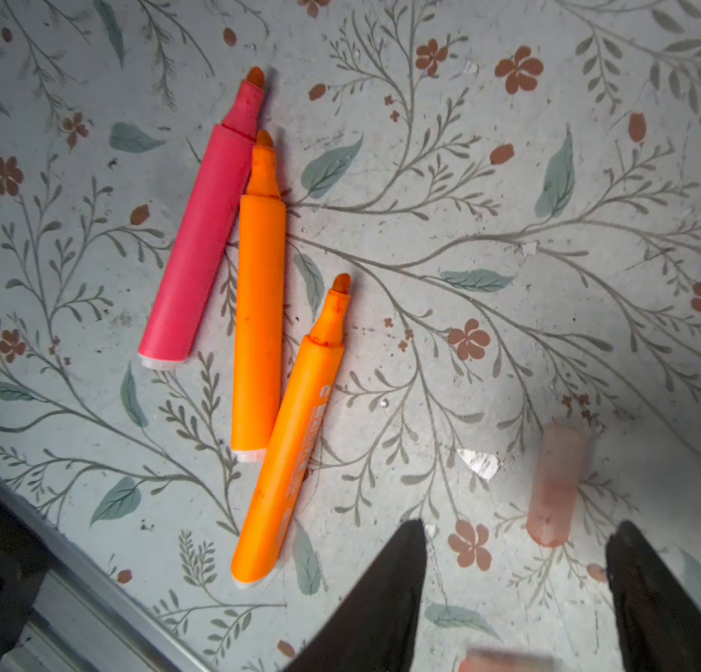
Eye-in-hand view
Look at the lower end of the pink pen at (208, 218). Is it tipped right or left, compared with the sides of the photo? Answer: left
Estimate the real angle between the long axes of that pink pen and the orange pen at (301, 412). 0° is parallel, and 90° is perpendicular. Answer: 4°
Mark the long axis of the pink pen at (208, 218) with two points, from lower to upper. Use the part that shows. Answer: (157, 369) and (260, 69)
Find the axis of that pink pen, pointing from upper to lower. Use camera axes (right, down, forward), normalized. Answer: (-0.33, 0.91, 0.25)
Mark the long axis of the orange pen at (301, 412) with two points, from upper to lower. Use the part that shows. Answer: (346, 274) and (245, 584)
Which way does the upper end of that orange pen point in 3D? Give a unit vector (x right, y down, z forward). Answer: (0.30, -0.93, -0.20)
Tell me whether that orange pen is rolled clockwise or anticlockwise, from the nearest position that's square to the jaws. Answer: clockwise
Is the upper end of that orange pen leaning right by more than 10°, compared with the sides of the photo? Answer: yes
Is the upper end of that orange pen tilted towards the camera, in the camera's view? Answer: yes
